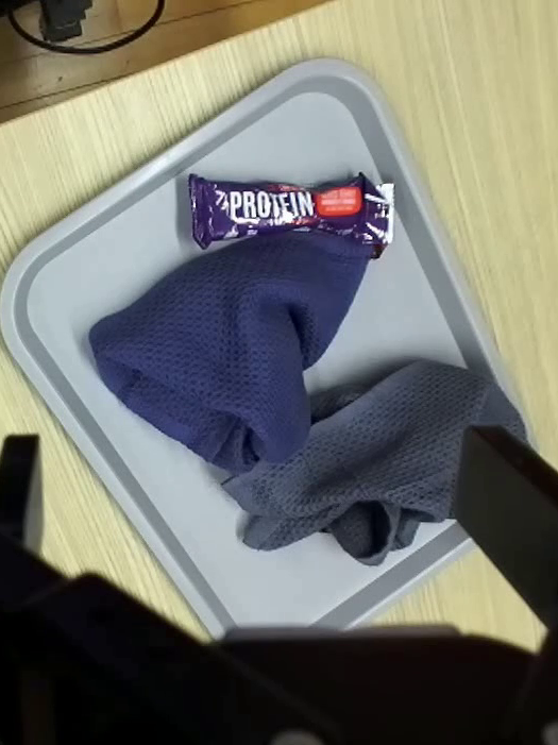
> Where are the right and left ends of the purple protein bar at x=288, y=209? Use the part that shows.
x=394, y=209 and x=187, y=210
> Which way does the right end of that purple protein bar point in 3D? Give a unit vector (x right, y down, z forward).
(0.91, -0.05, 0.41)
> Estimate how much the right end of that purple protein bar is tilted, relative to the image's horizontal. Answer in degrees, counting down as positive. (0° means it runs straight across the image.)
0
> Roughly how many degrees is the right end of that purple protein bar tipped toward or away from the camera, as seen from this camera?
Away by 25°
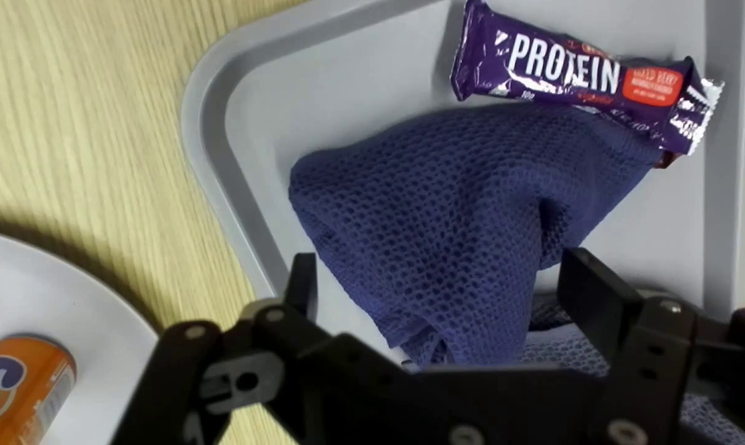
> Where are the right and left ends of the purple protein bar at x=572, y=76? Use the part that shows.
x=714, y=117 and x=453, y=41
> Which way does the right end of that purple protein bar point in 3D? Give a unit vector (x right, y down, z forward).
(0.96, 0.21, 0.19)
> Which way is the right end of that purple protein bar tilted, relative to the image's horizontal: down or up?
Down
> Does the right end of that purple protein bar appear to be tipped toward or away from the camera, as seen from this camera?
Away
